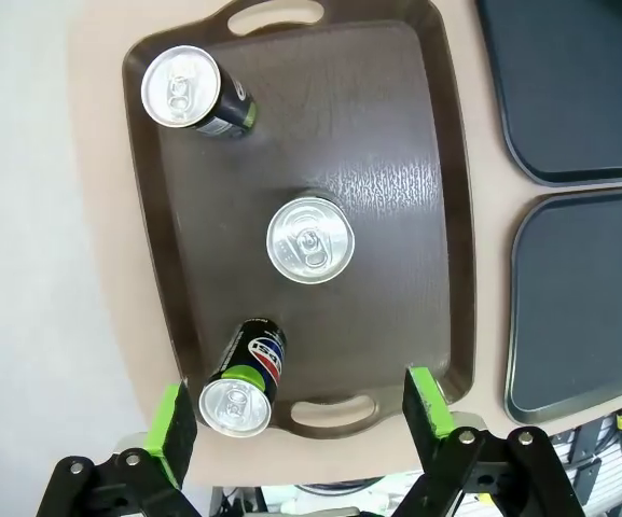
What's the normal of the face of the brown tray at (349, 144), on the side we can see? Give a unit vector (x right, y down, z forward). [-0.02, 0.22, -0.98]
